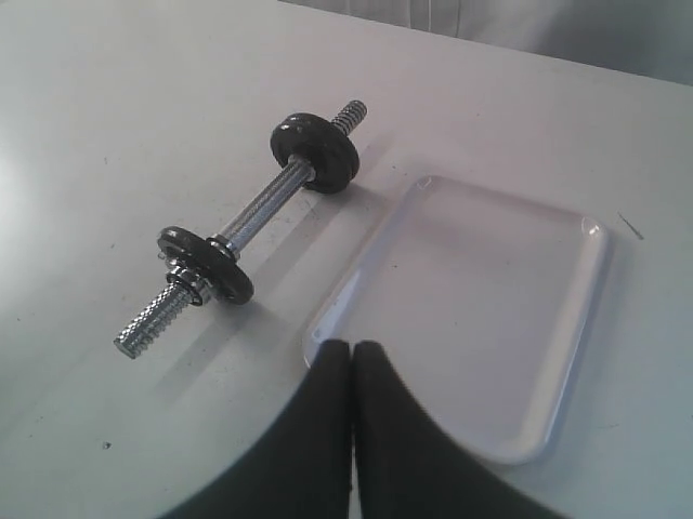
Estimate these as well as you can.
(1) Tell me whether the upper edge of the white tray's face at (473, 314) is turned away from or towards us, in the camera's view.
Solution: Away.
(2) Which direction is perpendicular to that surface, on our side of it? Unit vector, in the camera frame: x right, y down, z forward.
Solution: [-0.07, -0.65, -0.76]
